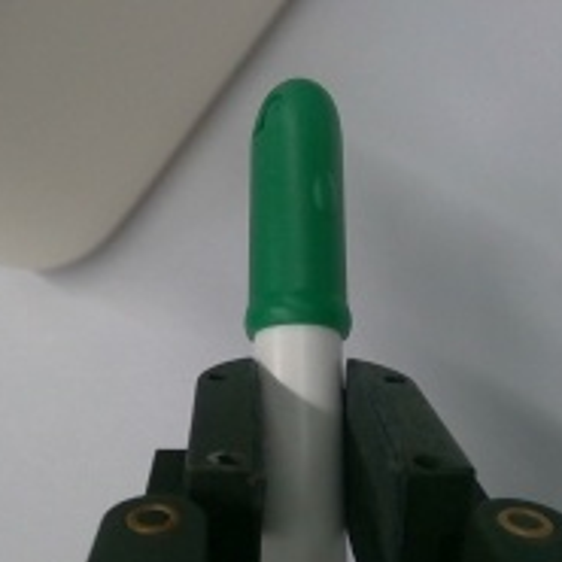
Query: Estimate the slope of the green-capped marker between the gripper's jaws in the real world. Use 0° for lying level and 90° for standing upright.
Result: 1°
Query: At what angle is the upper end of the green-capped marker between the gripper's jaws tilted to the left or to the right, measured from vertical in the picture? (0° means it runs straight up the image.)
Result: 0°
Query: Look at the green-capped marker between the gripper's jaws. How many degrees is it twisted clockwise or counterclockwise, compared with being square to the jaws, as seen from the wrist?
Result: clockwise by 2°
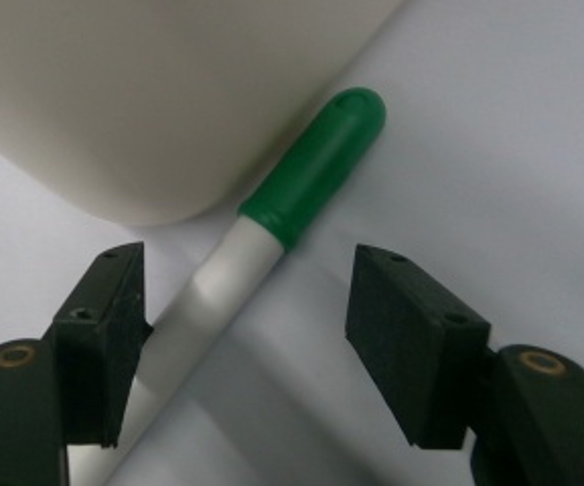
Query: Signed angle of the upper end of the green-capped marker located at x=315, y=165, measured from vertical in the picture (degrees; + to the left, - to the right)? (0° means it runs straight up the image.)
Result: -37
